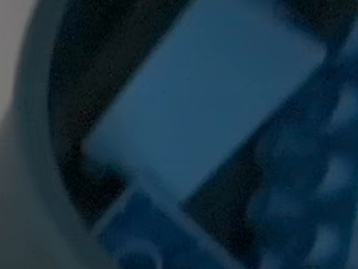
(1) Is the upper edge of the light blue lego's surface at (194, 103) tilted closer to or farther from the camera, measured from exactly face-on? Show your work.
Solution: Normal (right, down, forward): (0.05, 0.24, -0.97)
Result: closer
